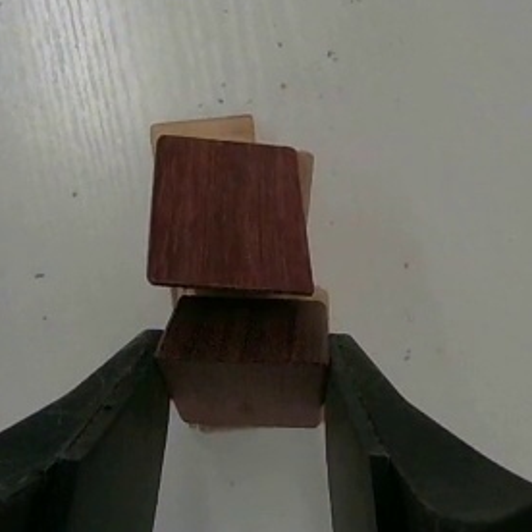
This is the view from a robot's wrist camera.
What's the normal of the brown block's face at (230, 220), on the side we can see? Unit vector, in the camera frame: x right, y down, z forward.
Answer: x=0.16, y=-0.47, z=-0.87
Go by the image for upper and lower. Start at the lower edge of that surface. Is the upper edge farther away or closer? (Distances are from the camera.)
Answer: farther away
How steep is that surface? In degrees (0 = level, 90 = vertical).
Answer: 32°
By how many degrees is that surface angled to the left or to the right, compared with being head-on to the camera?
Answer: right by 8°
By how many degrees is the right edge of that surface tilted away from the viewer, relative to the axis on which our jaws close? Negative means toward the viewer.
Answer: 10
